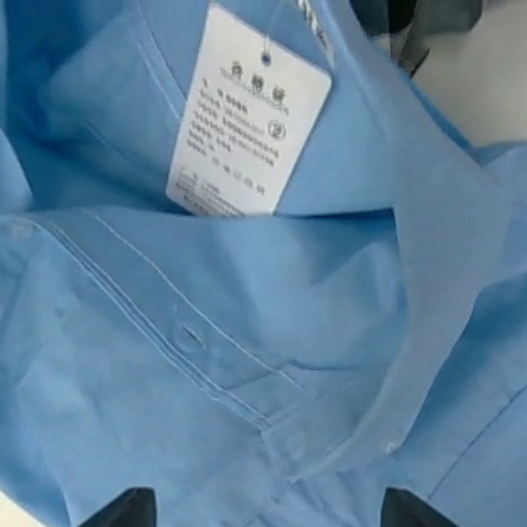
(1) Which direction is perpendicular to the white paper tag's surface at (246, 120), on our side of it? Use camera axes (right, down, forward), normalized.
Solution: x=-0.45, y=0.57, z=-0.69
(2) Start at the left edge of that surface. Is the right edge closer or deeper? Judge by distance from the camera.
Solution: closer
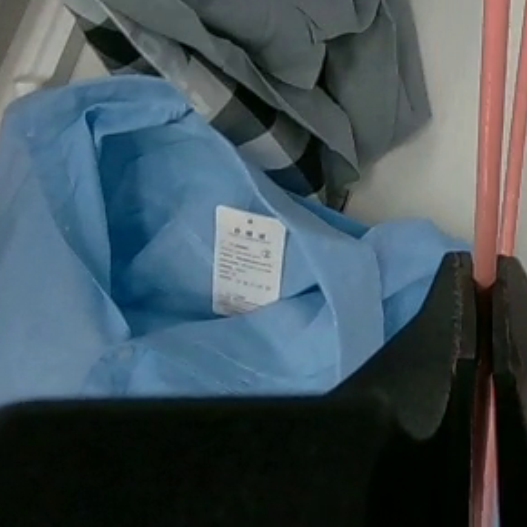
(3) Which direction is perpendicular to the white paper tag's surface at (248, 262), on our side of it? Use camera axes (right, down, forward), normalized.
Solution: x=-0.38, y=0.51, z=-0.77
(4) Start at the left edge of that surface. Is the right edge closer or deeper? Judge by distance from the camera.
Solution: closer
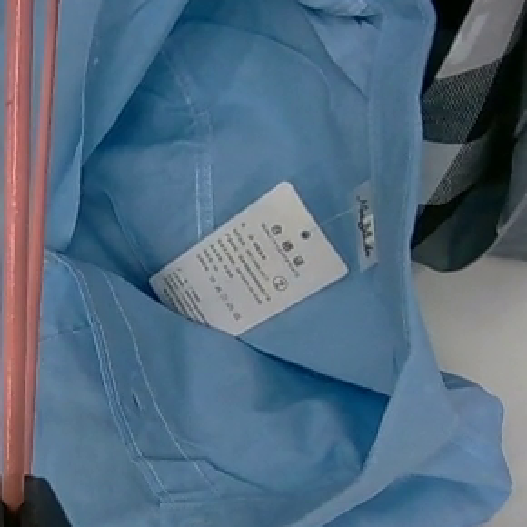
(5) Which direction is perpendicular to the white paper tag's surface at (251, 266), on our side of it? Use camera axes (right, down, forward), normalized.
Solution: x=-0.42, y=0.29, z=-0.86
